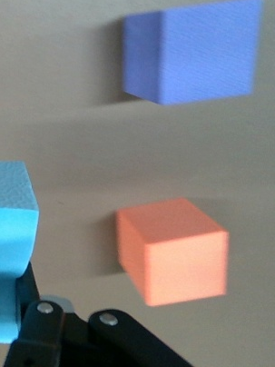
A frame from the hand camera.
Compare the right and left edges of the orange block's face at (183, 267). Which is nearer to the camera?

The left edge

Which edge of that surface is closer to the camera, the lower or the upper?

The upper edge

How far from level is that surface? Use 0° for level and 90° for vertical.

3 degrees

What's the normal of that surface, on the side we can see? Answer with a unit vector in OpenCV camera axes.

[0.41, 0.35, -0.84]

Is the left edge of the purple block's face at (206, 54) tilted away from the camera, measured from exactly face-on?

No

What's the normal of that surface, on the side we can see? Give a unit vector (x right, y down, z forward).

[0.40, 0.39, -0.83]

